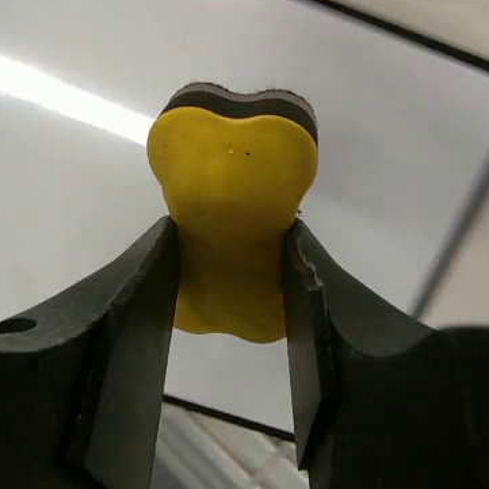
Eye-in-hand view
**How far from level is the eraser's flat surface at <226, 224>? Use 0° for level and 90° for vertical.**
34°

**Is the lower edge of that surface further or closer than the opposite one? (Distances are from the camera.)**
further

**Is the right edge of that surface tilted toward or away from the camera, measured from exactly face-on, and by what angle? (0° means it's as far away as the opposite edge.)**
toward the camera by 4°

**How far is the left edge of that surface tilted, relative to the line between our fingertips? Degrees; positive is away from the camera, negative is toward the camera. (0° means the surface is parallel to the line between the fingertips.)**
0

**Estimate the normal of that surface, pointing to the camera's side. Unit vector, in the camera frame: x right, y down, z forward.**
[-0.03, 0.64, -0.77]

